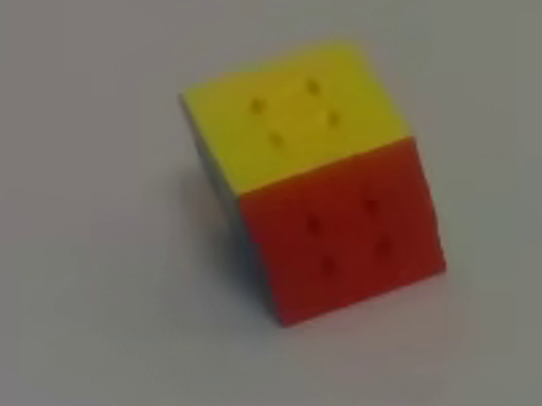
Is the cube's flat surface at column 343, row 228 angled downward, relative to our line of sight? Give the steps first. Normal (right, down, forward): [0.26, 0.55, -0.80]
Result: yes
